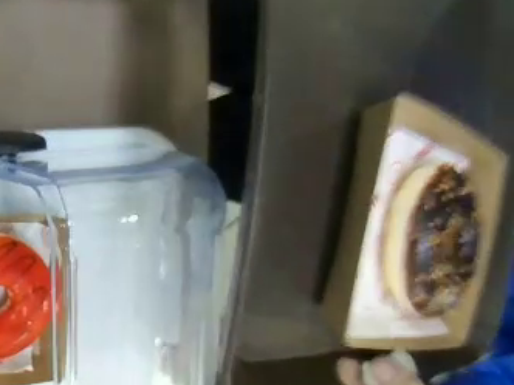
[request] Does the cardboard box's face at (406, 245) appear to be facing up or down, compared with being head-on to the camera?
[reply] Down
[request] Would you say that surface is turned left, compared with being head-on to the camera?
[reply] No
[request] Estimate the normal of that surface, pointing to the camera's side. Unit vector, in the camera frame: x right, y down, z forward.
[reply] x=0.49, y=0.18, z=-0.85
